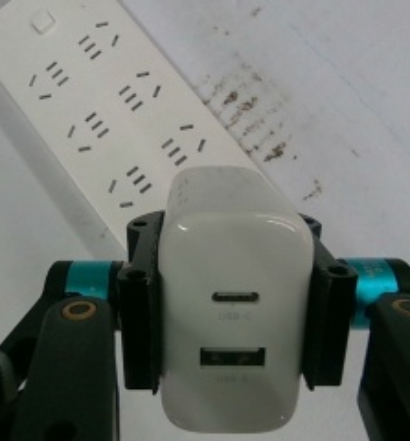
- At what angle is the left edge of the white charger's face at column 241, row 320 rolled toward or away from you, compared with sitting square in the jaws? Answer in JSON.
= {"direction": "away", "degrees": 1}
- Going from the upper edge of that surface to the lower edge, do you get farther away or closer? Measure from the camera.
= Farther away.
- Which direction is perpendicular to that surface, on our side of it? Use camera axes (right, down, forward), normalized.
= [0.06, 0.28, -0.96]
